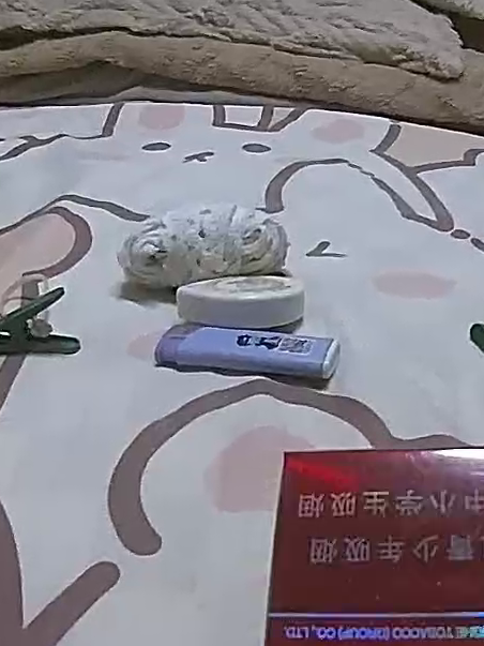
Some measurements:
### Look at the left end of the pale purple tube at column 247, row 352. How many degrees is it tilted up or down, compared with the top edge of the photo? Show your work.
Ends: left column 156, row 344; right column 339, row 361
Result: up by 5°

